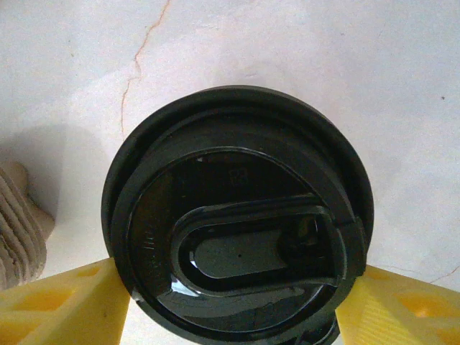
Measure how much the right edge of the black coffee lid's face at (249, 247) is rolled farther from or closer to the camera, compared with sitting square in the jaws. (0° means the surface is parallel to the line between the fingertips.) 5 degrees closer
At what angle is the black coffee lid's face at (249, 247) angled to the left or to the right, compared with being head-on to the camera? 3 degrees left
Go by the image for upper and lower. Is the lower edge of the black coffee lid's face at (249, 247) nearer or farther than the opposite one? farther
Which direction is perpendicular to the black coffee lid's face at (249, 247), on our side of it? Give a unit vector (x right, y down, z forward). x=-0.10, y=0.27, z=-0.96
